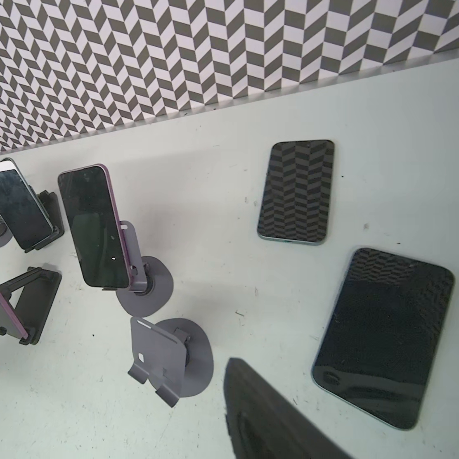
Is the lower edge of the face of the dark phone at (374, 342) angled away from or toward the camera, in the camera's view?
toward the camera
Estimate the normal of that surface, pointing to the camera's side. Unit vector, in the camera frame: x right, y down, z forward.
x=-0.13, y=-0.50, z=-0.86
